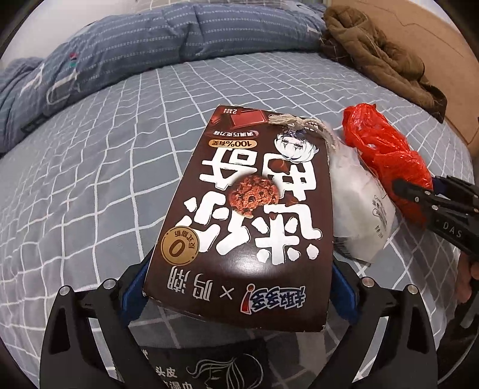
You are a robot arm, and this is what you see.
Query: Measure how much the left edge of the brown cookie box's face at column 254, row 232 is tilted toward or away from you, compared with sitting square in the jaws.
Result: 1° away
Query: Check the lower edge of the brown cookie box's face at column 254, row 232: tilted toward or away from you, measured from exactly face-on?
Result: Toward
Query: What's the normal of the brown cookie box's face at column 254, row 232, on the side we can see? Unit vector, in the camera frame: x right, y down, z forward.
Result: (0.00, -0.53, -0.85)
